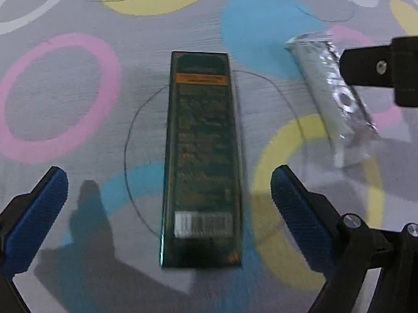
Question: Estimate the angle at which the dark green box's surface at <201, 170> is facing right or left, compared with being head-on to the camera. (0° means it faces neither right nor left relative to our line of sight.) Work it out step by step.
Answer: Normal (right, down, forward): (0.14, -0.34, -0.93)
Result: right by 7°

